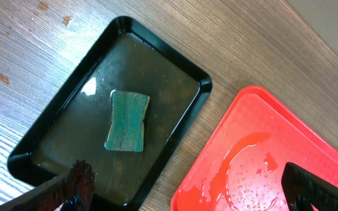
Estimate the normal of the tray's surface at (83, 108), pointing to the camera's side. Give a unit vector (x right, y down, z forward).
(0.17, -0.02, -0.98)
